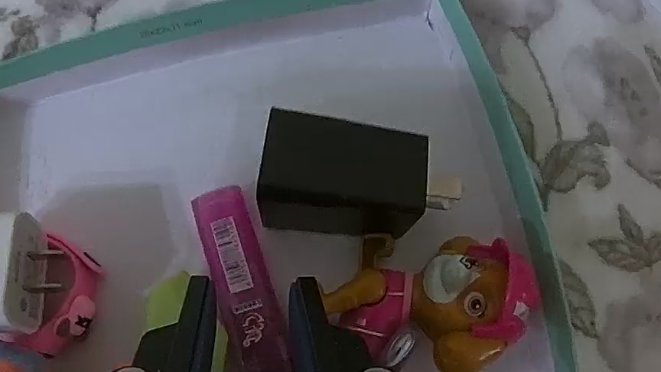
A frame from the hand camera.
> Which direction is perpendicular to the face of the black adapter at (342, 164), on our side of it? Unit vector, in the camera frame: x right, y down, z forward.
x=0.08, y=-0.24, z=-0.97
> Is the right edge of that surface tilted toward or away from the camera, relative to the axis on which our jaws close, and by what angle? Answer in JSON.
{"direction": "toward", "degrees": 5}
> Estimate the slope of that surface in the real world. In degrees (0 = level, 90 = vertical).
6°
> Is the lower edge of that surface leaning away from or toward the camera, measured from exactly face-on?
toward
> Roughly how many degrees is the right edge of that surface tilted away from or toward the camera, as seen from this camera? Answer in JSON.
{"direction": "away", "degrees": 6}
